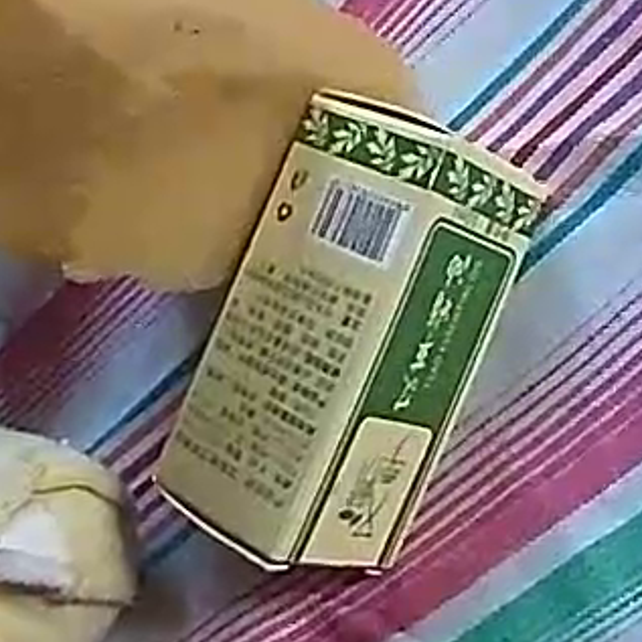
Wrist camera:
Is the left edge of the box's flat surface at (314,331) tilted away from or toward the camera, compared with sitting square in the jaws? Away
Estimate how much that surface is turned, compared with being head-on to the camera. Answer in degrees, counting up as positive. 11
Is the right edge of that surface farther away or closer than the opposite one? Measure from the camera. Closer
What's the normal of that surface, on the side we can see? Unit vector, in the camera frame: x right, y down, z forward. (-0.58, -0.16, -0.80)
